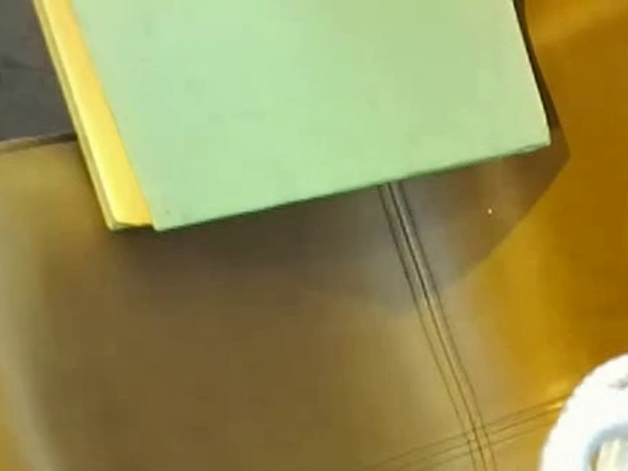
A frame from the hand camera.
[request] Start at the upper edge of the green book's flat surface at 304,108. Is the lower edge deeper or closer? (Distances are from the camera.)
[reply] Closer
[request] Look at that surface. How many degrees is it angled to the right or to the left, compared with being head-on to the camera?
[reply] To the right by 28°
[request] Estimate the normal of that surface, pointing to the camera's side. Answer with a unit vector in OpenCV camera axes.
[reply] x=0.45, y=-0.21, z=-0.87
